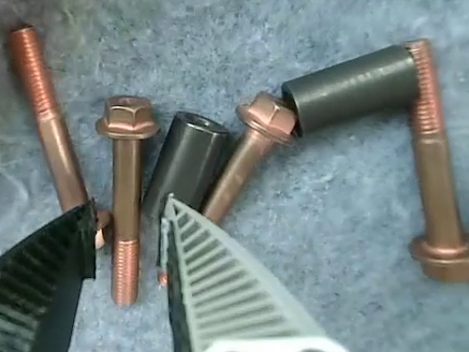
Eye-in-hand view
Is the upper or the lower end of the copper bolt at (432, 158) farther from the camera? Lower
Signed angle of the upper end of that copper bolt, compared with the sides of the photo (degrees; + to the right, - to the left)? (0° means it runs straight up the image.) -4
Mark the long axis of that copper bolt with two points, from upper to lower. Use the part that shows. (424, 39) and (440, 280)
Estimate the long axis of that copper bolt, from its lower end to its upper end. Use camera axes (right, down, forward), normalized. (-0.13, -0.95, -0.30)
